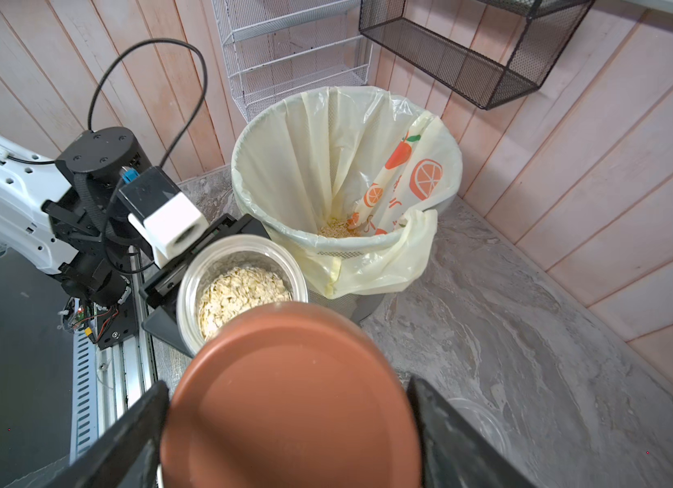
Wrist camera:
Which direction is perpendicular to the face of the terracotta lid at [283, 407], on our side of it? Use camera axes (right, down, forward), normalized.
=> [0.12, 0.02, -0.99]
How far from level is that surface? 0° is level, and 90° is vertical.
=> 36 deg
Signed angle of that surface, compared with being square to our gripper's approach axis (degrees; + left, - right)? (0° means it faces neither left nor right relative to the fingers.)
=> 2
